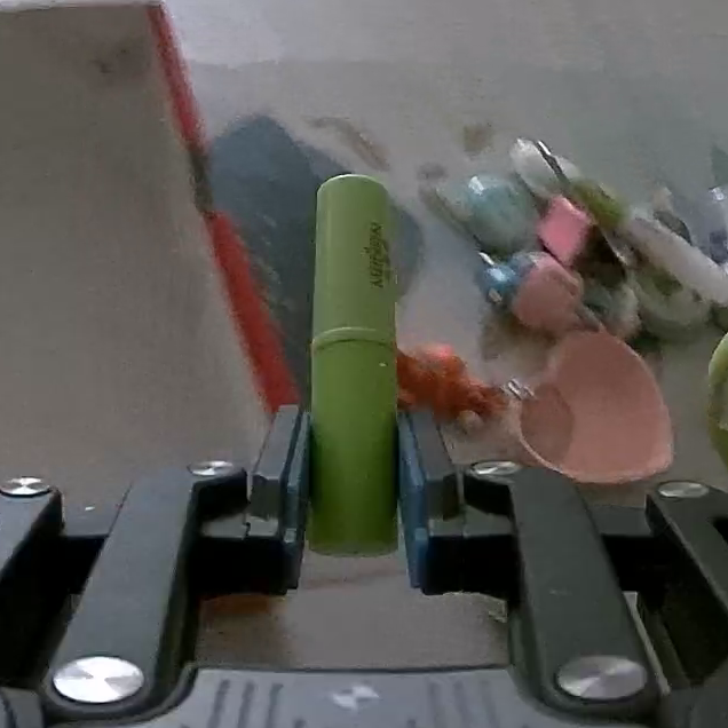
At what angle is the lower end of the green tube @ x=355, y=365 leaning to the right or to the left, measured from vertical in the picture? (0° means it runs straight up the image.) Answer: 0°
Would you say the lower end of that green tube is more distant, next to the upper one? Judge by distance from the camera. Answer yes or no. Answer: no
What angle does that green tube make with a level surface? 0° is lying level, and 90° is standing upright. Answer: 6°
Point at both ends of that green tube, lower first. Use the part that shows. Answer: x=354, y=555 and x=356, y=174
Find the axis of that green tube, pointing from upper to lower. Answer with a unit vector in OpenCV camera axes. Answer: (0.00, 0.88, -0.47)
